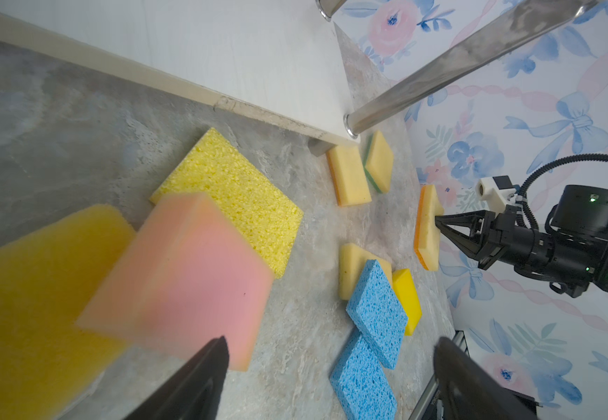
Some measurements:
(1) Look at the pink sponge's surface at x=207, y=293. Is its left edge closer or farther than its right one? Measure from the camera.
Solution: closer
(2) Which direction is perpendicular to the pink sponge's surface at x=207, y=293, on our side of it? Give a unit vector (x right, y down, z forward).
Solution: x=0.93, y=-0.04, z=-0.37
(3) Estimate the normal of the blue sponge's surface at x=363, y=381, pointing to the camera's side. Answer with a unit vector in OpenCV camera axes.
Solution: x=0.68, y=-0.26, z=-0.68
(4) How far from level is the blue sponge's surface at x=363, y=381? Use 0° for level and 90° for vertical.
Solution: 0°
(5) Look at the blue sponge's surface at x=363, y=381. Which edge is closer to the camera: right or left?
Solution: the left edge
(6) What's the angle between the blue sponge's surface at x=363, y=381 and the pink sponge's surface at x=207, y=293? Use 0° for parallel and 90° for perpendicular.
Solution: 26°
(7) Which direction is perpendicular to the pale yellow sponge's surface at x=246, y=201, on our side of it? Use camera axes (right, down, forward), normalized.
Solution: x=0.69, y=-0.25, z=-0.68
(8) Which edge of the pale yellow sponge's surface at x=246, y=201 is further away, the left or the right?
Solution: the right edge
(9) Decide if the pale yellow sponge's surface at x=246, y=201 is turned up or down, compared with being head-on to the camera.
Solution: up
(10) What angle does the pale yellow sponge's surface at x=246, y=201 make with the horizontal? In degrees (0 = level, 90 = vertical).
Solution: 0°
